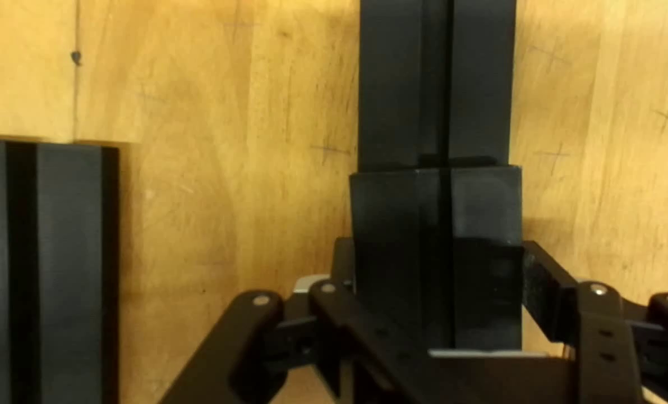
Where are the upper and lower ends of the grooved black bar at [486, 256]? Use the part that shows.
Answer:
[484, 167] and [489, 350]
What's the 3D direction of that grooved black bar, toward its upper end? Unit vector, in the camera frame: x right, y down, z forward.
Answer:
x=-0.06, y=-0.99, z=-0.09
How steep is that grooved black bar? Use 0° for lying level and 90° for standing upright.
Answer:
0°
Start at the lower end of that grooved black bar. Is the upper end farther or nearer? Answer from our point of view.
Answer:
nearer
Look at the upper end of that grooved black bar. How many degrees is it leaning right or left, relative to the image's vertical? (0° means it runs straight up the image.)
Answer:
left by 1°
